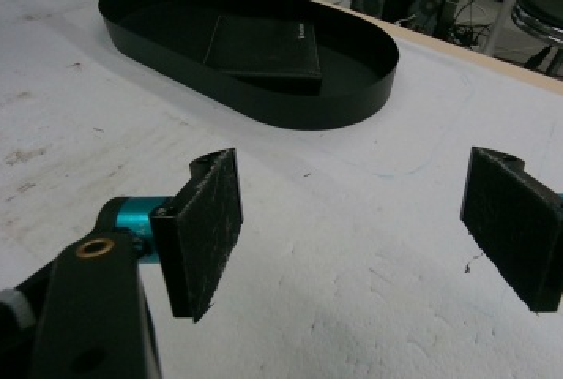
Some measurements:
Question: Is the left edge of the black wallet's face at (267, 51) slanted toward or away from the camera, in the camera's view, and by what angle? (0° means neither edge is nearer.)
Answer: 3° away

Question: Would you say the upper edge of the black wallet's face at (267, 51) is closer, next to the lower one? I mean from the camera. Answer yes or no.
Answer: No

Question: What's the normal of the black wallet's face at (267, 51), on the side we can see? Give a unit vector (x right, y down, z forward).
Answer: (-0.02, -0.66, -0.75)

